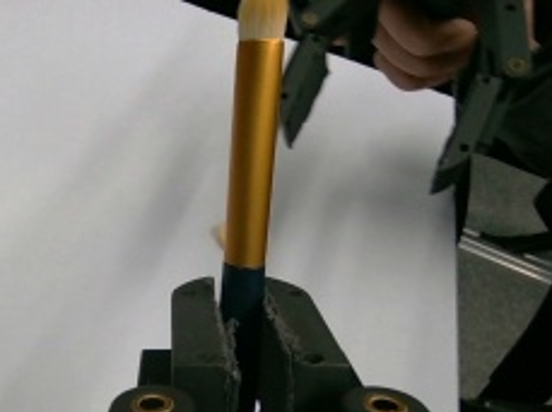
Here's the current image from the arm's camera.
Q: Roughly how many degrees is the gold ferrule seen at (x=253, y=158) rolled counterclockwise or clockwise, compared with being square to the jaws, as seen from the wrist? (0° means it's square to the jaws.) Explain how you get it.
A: Ends: upper (x=261, y=39); lower (x=245, y=266)
Axis, lower to upper (right, down, forward): (0.07, -1.00, -0.02)
Fingers: (-0.16, -0.15, 0.98)
Result: 3° CW
